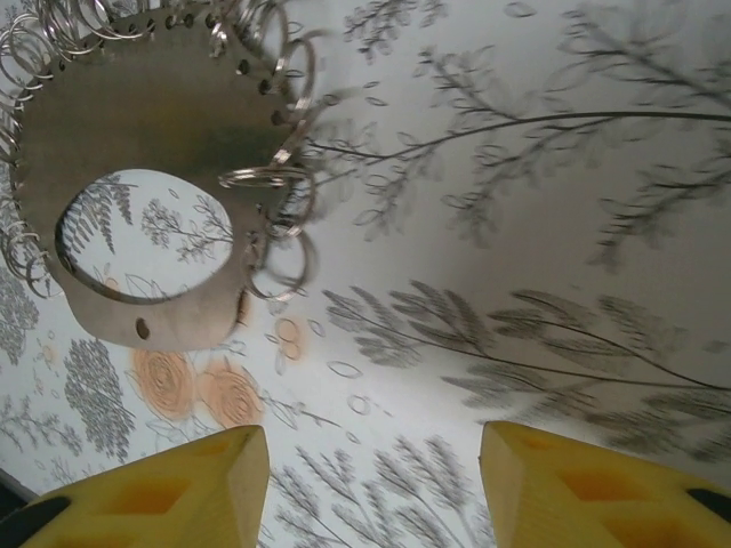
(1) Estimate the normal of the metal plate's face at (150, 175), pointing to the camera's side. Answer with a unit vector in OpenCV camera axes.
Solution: x=-0.51, y=0.20, z=-0.83
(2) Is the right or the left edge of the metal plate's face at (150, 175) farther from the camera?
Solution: The left edge.
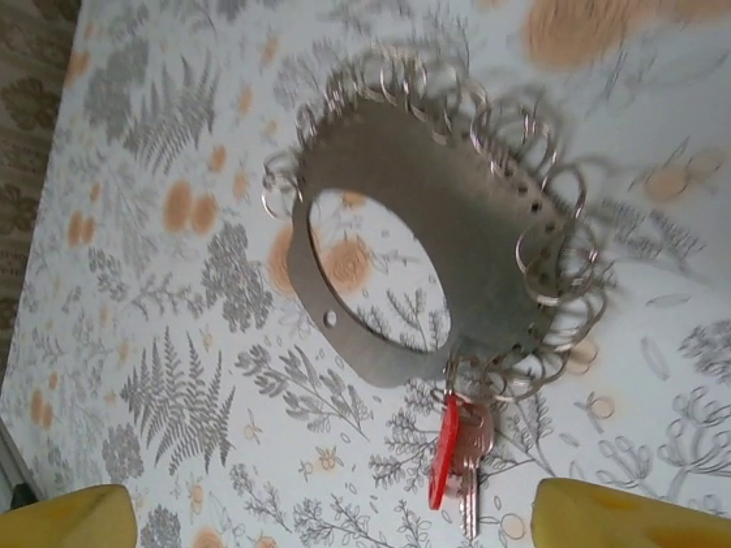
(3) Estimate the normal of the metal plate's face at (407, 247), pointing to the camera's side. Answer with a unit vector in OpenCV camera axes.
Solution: x=-0.64, y=-0.15, z=-0.75
